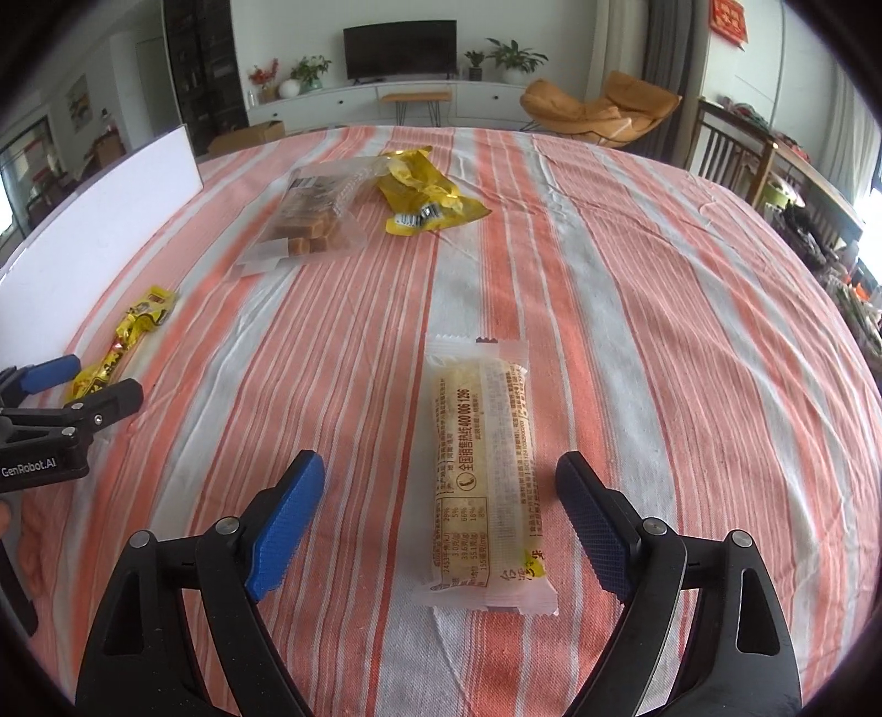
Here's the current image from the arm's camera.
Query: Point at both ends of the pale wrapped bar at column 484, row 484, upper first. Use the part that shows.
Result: column 474, row 343 and column 488, row 623
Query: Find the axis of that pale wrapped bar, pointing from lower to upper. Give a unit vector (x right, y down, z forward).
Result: [0.00, -0.80, 0.60]
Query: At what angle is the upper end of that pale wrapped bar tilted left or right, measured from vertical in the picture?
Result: 3° left
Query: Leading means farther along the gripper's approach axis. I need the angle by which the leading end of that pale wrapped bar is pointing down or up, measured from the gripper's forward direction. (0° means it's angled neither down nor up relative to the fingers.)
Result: 39° up
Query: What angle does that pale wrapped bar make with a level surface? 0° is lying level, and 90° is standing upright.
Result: 2°
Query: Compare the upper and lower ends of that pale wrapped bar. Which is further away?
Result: Upper
